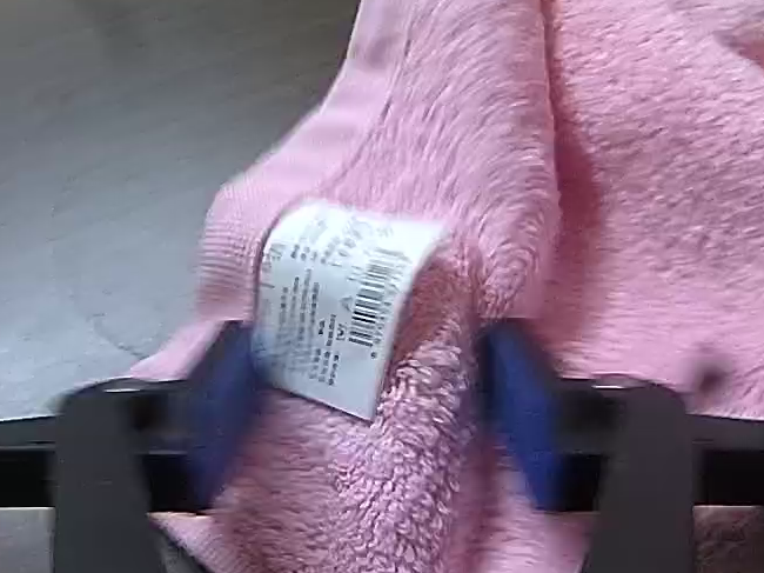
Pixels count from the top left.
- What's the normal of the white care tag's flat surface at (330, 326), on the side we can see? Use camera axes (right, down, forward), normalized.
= (-0.27, 0.07, -0.96)
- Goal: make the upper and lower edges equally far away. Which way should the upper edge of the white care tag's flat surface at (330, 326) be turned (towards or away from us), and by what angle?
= turn it away from us by 7°
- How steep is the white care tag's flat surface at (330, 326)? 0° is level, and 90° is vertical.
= 47°
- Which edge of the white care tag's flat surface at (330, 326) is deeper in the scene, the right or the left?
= left
